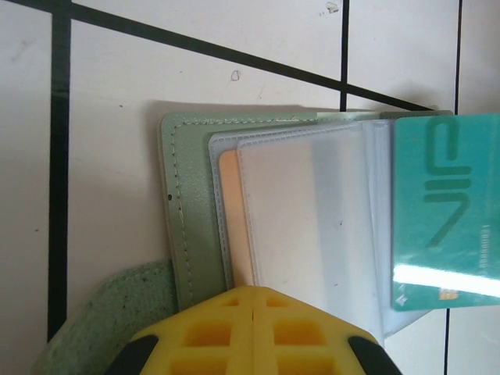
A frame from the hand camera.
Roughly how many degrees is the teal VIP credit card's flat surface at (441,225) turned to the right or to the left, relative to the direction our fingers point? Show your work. Normal (right, down, forward): (-0.07, 0.17, -0.98)
Fingers: (0.00, -0.44, 0.90)
Result: To the left by 4°
